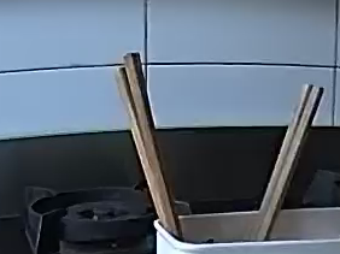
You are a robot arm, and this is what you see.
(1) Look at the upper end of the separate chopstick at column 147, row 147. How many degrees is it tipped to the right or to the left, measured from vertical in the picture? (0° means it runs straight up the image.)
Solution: 15° left
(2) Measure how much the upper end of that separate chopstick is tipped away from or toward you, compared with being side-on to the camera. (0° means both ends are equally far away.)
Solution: 8° away
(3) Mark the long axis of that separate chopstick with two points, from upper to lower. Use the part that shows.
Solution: column 123, row 54 and column 171, row 240
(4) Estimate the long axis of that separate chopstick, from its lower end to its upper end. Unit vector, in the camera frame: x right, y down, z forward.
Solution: x=-0.25, y=-0.96, z=0.16
